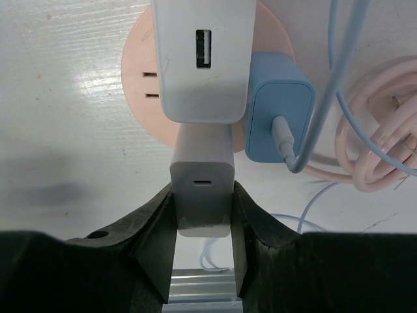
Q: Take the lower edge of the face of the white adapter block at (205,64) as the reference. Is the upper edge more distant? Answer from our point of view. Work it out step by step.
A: Normal (right, down, forward): [-0.01, 0.58, -0.82]
Result: no
